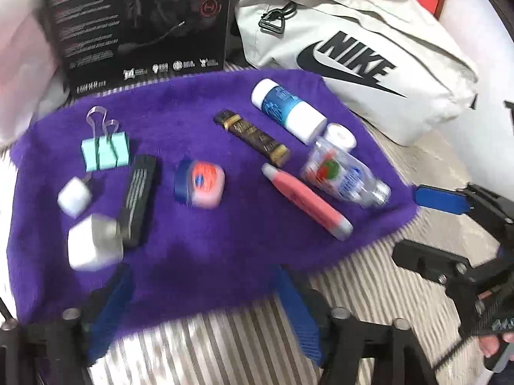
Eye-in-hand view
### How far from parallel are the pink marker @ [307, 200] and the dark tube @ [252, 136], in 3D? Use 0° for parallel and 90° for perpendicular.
4°

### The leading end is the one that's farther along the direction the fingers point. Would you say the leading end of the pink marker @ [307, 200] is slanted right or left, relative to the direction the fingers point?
left

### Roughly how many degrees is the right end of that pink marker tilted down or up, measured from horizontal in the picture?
38° down

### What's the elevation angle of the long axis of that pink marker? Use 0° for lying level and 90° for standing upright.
2°

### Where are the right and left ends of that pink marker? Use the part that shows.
[349, 235] and [262, 167]

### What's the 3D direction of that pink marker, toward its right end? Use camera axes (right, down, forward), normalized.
[0.79, 0.59, -0.18]

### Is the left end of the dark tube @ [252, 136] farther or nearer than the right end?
farther

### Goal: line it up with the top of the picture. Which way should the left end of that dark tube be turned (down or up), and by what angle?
turn it 36° down

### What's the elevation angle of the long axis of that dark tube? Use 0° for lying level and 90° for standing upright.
2°

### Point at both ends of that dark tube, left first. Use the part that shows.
[217, 112] and [286, 161]

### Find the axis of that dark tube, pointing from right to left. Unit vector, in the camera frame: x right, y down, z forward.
[-0.75, -0.63, 0.21]

